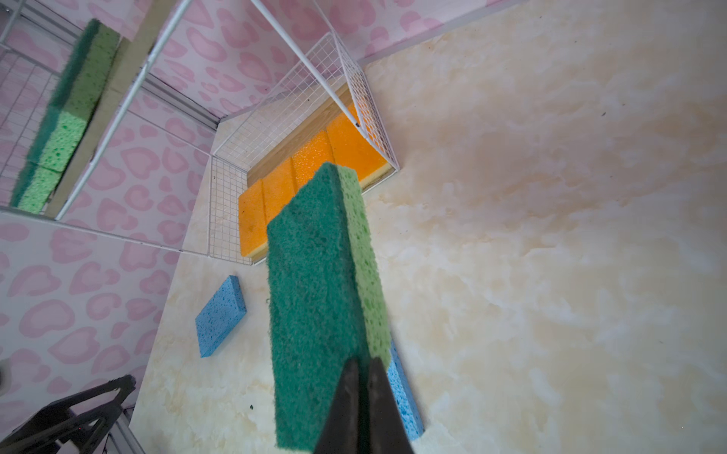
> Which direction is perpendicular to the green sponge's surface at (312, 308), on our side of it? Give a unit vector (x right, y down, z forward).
x=-0.69, y=-0.19, z=-0.70
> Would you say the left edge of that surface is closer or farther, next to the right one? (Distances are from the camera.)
Farther.
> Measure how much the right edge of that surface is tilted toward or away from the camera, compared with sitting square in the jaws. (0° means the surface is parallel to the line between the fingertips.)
Toward by 44 degrees.
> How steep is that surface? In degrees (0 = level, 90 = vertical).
11 degrees.
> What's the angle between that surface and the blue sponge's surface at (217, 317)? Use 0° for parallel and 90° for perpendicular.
12 degrees.
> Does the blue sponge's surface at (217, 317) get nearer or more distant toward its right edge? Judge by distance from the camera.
Nearer.
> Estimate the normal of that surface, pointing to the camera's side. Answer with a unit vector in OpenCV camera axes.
x=-0.53, y=-0.26, z=-0.81
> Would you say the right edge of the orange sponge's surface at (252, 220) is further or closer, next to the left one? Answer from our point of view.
Closer.
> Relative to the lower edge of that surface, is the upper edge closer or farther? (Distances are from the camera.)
Farther.
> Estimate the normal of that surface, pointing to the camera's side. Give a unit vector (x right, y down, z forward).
x=-0.53, y=-0.24, z=-0.81
